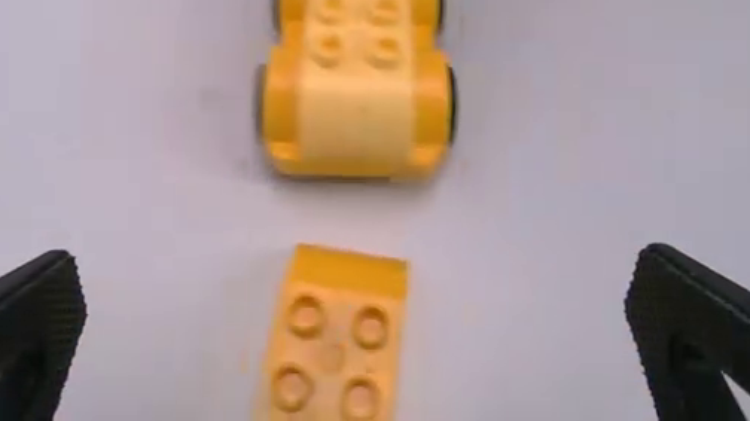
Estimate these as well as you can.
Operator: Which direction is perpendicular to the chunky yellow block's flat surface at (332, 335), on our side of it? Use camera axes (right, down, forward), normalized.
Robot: (0.04, -0.40, -0.91)
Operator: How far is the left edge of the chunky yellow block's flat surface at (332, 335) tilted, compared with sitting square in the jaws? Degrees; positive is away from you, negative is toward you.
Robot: -1
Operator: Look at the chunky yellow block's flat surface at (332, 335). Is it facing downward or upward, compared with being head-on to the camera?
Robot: Upward
